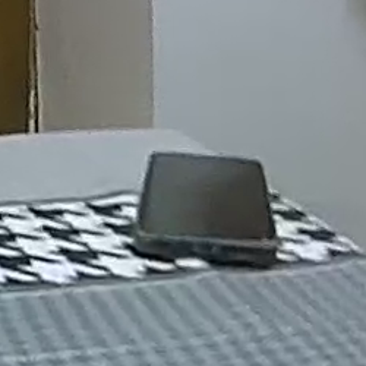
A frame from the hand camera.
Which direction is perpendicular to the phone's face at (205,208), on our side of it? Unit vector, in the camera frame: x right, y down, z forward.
x=0.04, y=-0.95, z=-0.30
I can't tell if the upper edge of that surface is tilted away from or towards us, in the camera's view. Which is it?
away
